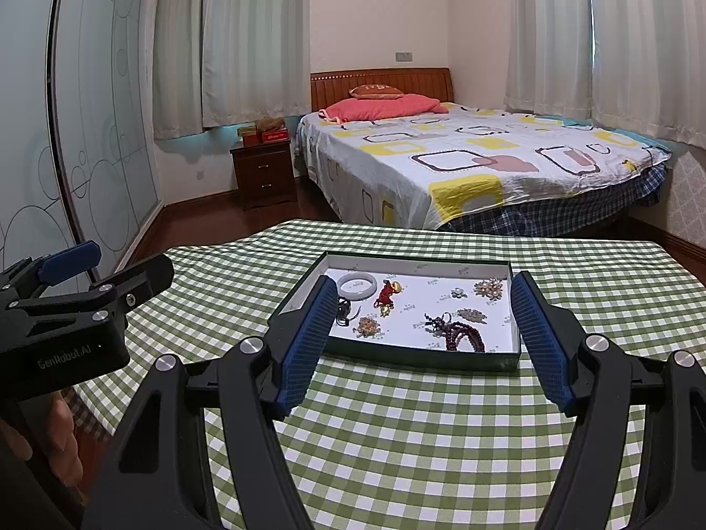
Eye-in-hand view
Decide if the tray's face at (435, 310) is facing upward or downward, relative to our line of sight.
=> Upward
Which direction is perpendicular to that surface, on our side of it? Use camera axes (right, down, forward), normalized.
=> [-0.13, -0.84, -0.53]
